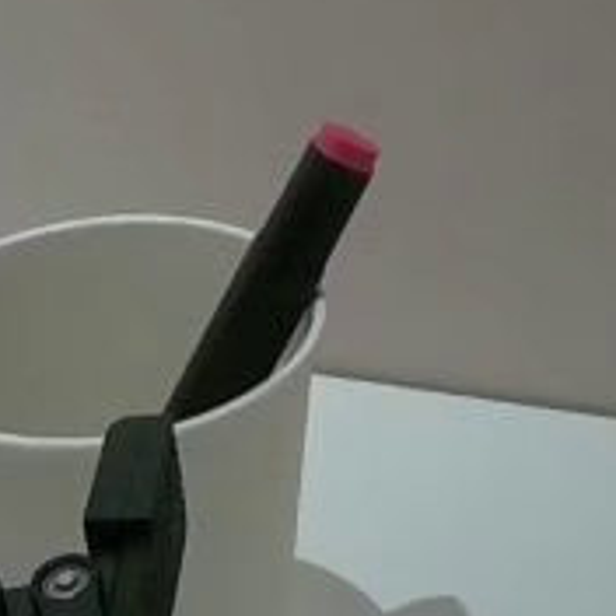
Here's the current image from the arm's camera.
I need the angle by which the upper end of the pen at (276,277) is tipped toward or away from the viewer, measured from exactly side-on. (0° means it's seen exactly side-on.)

10 deg toward the viewer

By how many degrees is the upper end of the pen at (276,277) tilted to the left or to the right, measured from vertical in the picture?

29 deg to the right

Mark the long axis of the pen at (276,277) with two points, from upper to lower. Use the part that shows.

(357,133) and (191,428)

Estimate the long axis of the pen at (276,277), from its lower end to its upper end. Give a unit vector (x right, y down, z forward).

x=0.48, y=-0.86, z=-0.18

